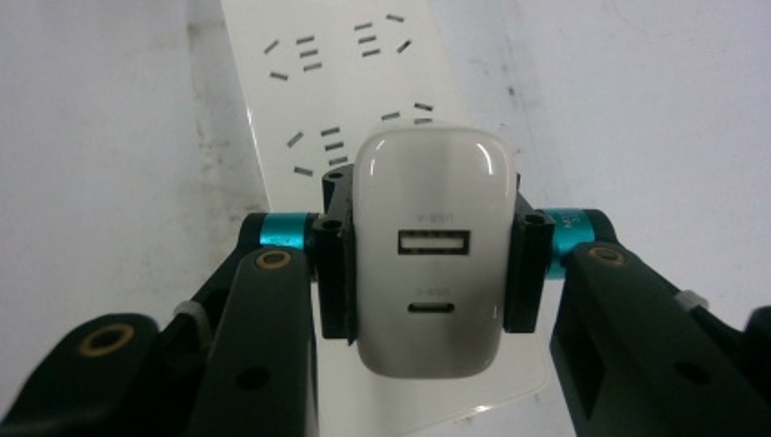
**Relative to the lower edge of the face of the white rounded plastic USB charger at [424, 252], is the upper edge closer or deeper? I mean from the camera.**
closer

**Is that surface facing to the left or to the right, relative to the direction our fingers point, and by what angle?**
2 degrees to the left

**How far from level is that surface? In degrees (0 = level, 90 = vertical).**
21 degrees

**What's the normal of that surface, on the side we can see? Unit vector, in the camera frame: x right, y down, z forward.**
[-0.03, 0.19, -0.98]

